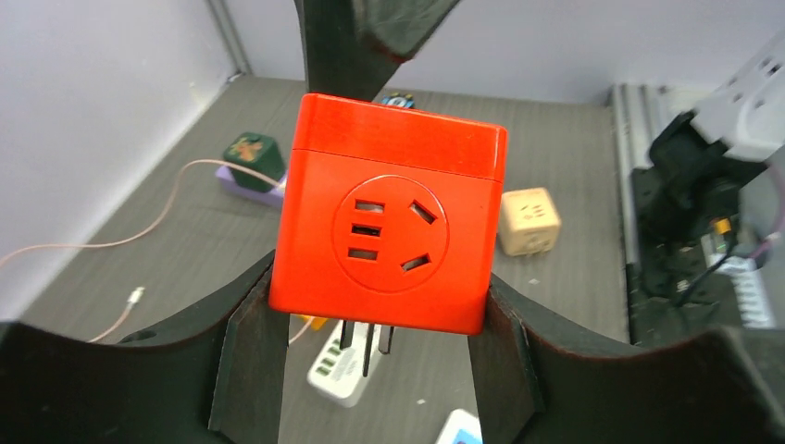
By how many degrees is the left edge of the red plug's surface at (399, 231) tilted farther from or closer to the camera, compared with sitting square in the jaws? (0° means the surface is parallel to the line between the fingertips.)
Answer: 5 deg closer to the camera
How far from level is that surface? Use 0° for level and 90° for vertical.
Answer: 40 deg
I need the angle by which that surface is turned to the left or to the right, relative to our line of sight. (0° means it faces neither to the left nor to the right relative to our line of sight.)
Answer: 6 deg to the right
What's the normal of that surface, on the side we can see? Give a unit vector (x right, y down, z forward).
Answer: (0.09, 0.00, -1.00)
